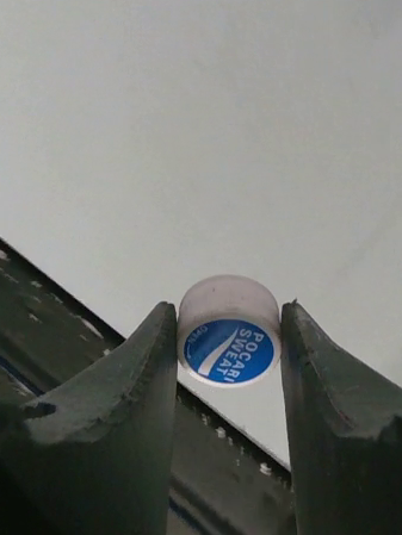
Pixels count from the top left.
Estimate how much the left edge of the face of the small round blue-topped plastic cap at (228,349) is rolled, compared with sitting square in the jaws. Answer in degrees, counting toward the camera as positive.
2
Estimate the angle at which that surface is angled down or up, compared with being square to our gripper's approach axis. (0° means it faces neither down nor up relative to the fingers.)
up by 24°
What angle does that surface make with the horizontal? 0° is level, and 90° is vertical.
26°
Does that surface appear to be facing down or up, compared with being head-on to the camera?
down
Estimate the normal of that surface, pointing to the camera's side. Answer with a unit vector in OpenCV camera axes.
[-0.02, 0.48, -0.88]
